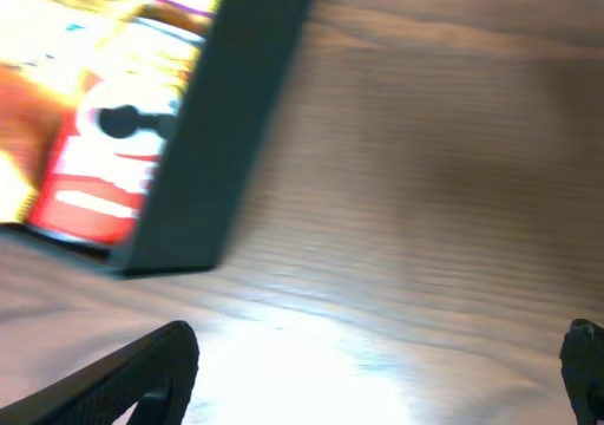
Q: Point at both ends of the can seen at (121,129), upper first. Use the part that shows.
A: (163,16) and (78,244)
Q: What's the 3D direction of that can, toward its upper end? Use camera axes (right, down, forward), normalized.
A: [0.29, -0.95, 0.04]
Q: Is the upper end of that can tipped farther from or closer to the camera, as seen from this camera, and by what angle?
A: 6° farther
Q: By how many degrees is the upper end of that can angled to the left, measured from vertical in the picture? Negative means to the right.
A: -20
